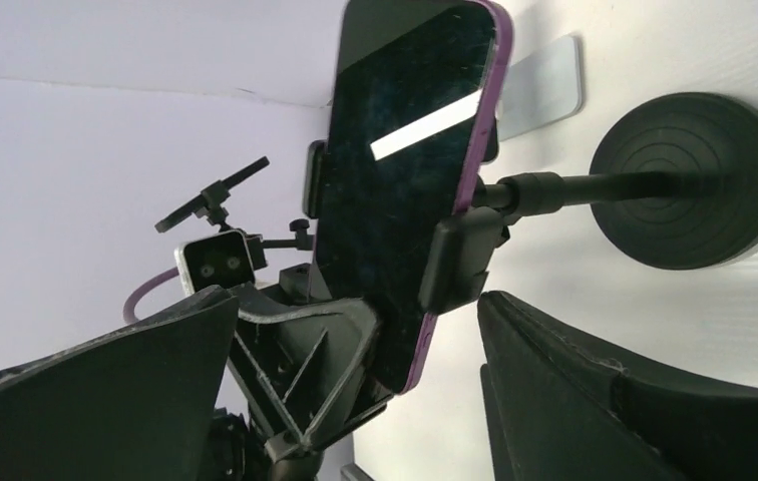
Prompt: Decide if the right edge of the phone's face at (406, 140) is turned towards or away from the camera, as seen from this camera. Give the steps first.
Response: Normal (right, down, forward): (-0.75, 0.11, -0.65)
Result: Towards

